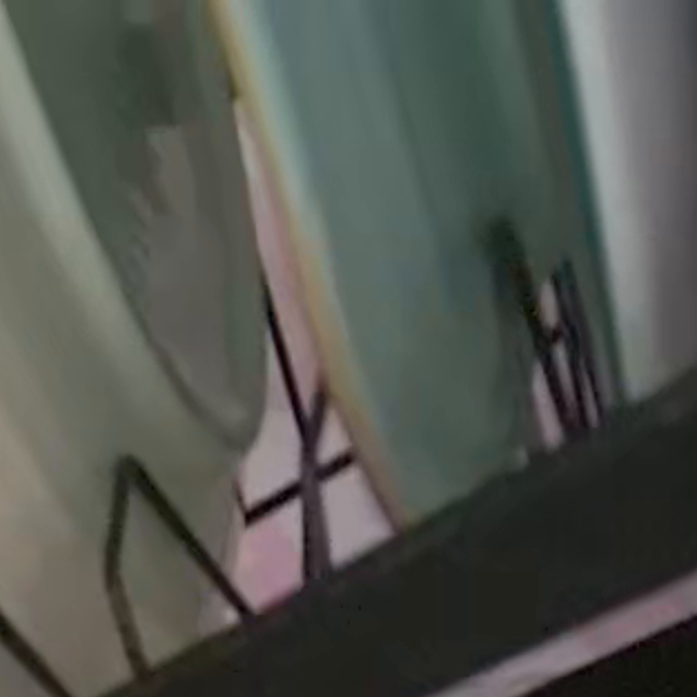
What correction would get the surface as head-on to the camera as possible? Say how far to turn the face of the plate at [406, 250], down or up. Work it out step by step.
Normal (right, down, forward): (0.16, 0.40, -0.90)
Result: Turn it up by 22 deg
